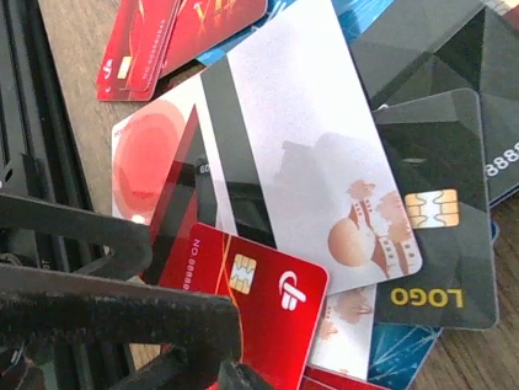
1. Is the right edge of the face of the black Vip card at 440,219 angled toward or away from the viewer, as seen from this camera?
toward
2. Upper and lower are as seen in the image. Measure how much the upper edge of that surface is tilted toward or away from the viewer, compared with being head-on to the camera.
4° away
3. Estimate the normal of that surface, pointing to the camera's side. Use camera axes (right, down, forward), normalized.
[-0.57, -0.10, -0.82]
